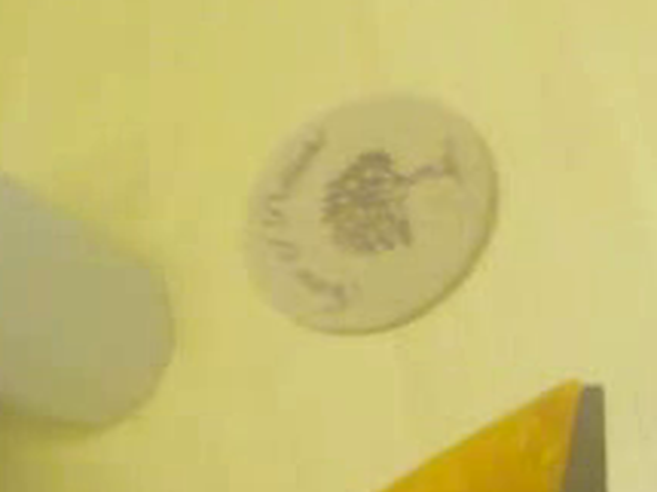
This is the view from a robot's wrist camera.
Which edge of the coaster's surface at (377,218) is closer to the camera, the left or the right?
The right edge
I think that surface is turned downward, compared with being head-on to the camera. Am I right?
No
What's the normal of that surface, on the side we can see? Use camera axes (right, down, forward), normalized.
x=-0.48, y=-0.42, z=-0.77
